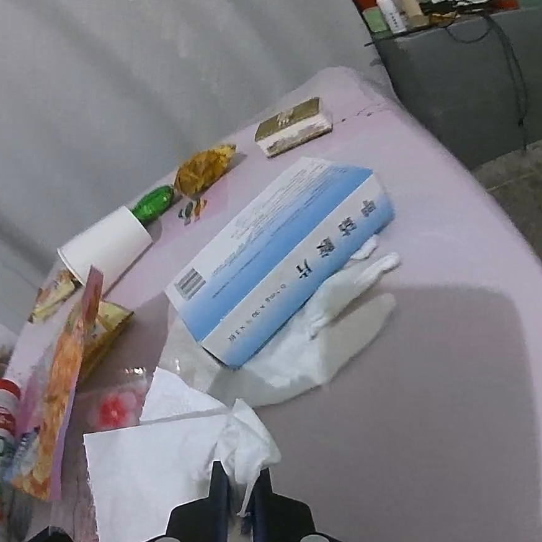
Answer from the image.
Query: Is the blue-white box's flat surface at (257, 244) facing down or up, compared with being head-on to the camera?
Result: up
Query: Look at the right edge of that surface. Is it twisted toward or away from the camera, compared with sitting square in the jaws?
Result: toward
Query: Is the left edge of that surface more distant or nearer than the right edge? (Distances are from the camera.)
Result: more distant
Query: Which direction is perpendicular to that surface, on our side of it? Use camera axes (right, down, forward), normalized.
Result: [-0.52, -0.60, -0.60]
